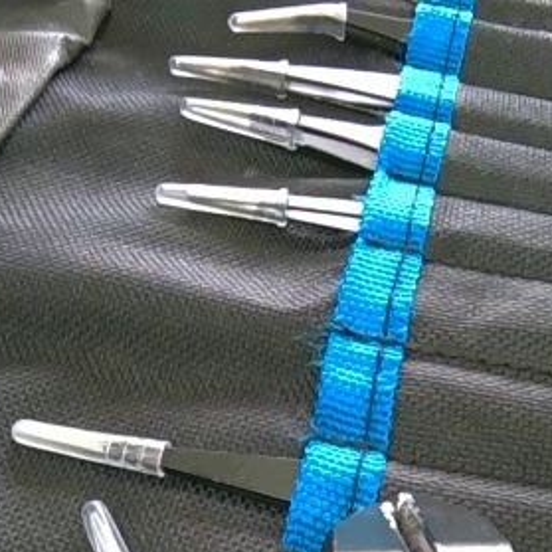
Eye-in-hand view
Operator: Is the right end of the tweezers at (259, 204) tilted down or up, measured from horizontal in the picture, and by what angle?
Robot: Down by 6°.
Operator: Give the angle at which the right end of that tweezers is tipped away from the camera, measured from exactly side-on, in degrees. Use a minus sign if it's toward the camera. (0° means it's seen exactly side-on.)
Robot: -15
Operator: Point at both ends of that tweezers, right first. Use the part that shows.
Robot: (362, 215) and (155, 193)
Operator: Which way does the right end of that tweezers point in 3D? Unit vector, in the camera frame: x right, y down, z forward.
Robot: x=0.97, y=0.11, z=-0.23
